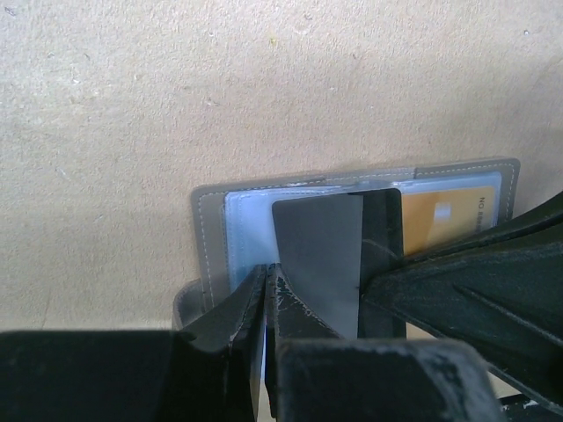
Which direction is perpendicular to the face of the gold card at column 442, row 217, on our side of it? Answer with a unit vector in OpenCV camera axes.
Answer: (0.24, 0.20, -0.95)
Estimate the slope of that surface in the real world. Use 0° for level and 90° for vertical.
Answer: 4 deg.
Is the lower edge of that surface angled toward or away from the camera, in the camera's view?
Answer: Away.
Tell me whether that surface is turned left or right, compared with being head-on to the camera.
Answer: Right.
